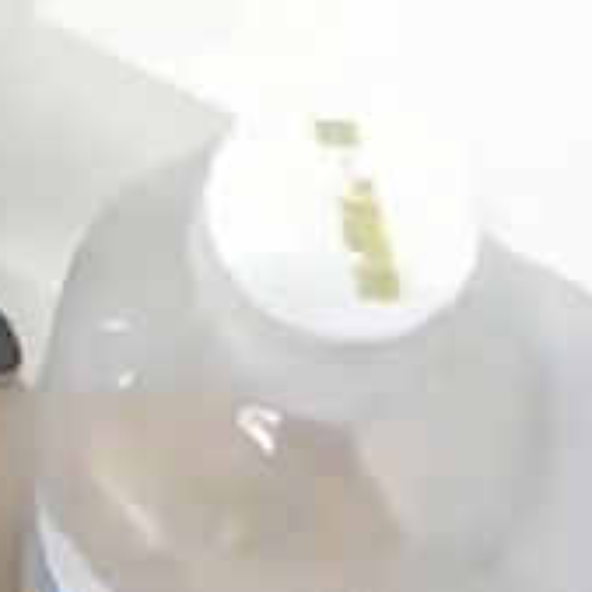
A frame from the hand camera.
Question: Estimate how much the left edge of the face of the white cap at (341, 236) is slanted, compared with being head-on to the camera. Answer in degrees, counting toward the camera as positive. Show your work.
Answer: Normal (right, down, forward): (0.11, -0.24, -0.96)
Result: 8

